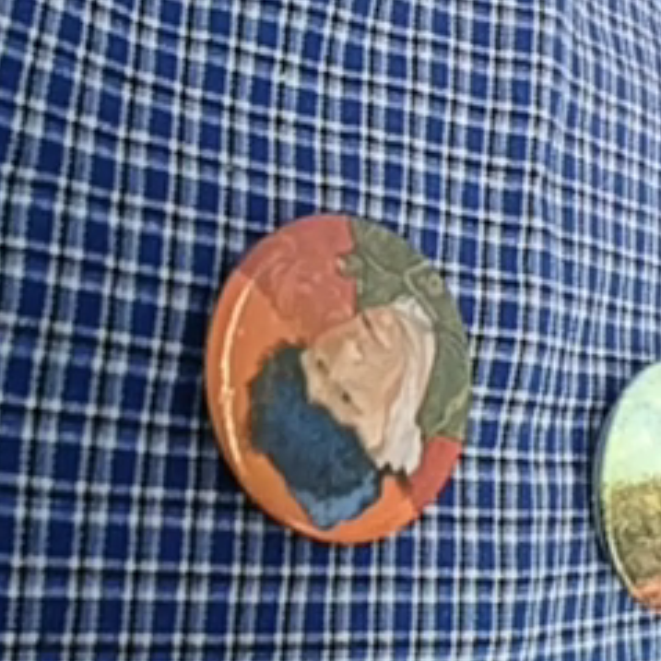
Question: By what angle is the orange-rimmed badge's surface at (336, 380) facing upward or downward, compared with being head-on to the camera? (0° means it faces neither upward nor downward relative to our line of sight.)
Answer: 7° upward

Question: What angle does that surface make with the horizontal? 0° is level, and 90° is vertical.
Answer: 1°

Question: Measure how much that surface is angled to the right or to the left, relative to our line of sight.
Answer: 34° to the right

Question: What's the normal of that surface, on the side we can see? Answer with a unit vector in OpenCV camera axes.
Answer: (0.54, -0.15, -0.83)

